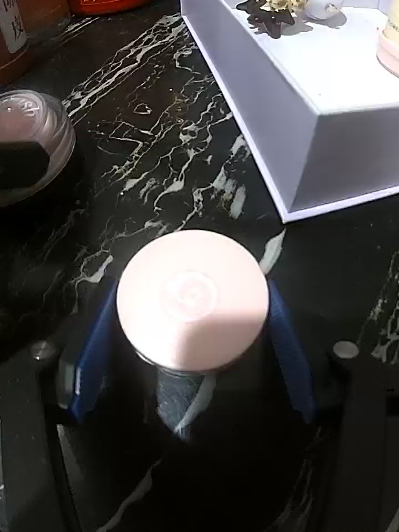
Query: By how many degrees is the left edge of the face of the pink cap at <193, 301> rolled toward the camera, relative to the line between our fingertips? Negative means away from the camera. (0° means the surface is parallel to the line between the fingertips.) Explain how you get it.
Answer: Normal (right, down, forward): [-0.01, -0.41, -0.91]
Line between the fingertips: [1.00, 0.00, 0.03]
Result: -2
